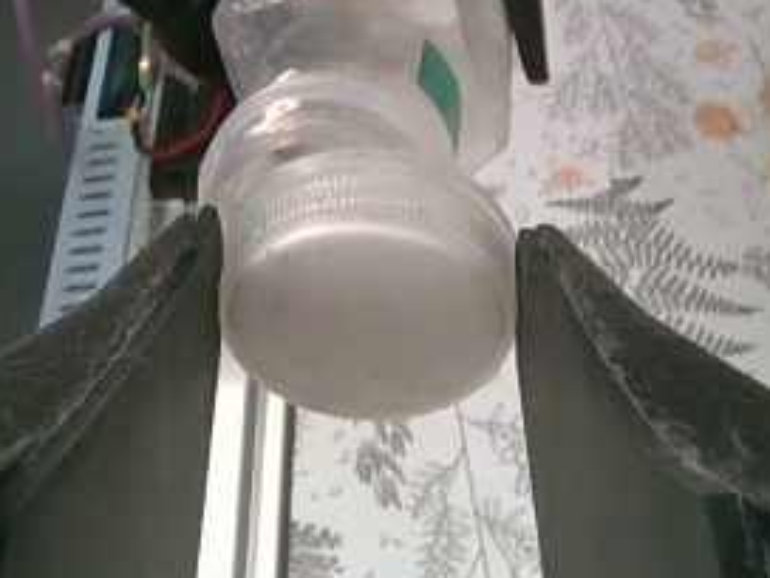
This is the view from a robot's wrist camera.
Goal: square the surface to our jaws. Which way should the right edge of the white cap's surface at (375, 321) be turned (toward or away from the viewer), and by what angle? 0°.
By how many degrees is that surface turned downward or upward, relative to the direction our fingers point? Upward by 19°.
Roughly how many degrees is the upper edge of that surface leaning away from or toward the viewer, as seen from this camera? Toward the viewer by 42°.
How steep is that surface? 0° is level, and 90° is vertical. 69°.
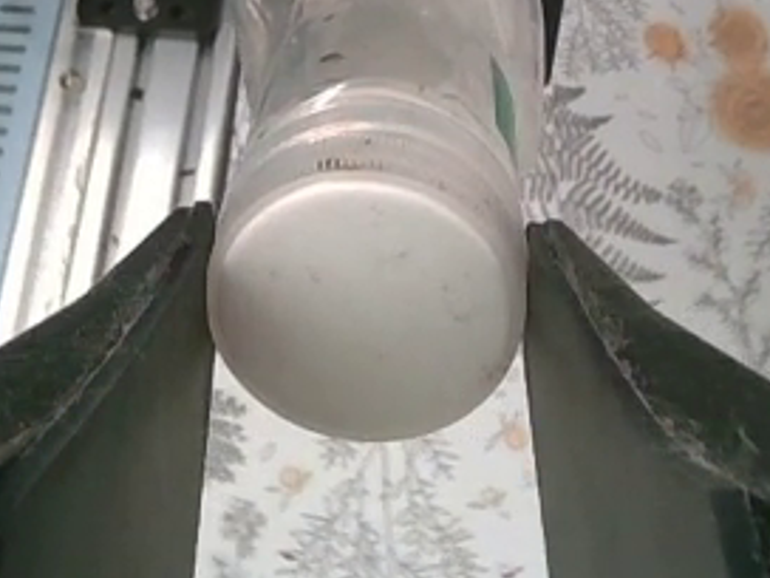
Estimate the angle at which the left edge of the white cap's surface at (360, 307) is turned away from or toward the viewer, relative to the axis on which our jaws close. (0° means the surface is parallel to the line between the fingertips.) Away from the viewer by 2°.
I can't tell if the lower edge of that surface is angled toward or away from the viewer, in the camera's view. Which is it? Away from the viewer.
